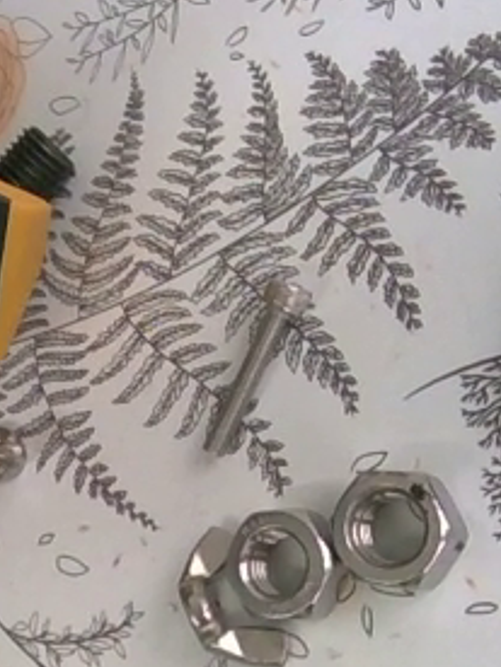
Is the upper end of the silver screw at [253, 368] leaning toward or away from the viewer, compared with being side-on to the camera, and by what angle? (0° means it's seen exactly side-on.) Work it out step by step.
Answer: Ends: upper [294, 282]; lower [213, 452]
Axis, lower to upper (right, down, forward): [0.41, -0.91, -0.06]
Result: Toward the viewer by 5 degrees.
